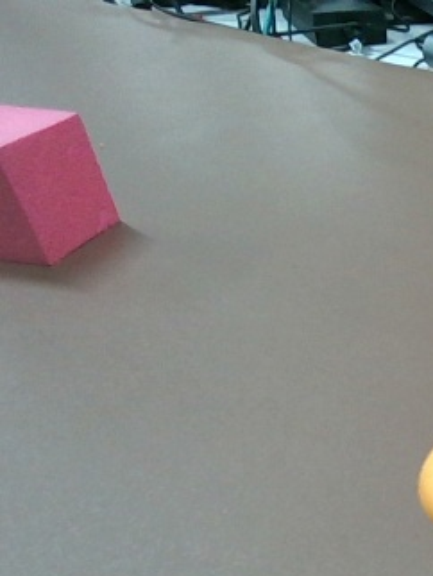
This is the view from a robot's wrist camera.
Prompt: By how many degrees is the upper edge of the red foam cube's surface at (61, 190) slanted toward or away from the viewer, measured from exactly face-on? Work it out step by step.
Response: Normal (right, down, forward): (0.85, 0.07, -0.52)
Result: 2 degrees toward

